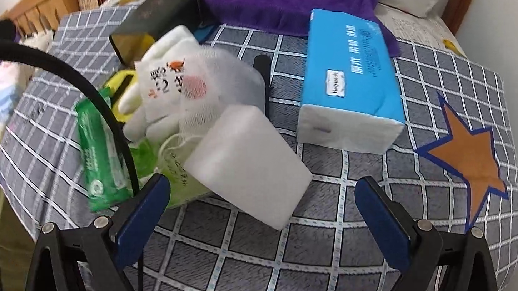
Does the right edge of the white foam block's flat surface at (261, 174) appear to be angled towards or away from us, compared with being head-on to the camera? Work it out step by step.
Normal (right, down, forward): (0.54, 0.22, -0.81)
Result: Away.
